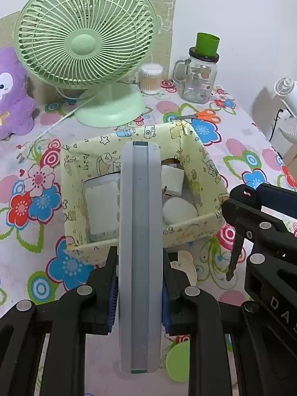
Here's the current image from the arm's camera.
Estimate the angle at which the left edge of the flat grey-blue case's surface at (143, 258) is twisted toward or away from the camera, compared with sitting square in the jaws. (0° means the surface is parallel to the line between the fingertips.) 2 deg toward the camera.
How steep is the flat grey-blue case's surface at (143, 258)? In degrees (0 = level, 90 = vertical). 12 deg.
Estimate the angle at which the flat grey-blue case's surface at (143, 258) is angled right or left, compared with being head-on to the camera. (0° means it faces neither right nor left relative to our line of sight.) 5 deg right.
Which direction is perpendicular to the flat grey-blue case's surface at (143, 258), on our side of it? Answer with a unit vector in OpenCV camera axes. x=0.12, y=-0.27, z=-0.96
